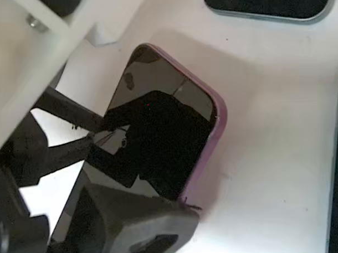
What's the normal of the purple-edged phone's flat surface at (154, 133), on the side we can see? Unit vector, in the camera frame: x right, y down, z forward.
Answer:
[-0.64, -0.11, -0.76]
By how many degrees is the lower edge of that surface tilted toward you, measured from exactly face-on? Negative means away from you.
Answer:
8
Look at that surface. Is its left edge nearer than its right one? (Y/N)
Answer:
N
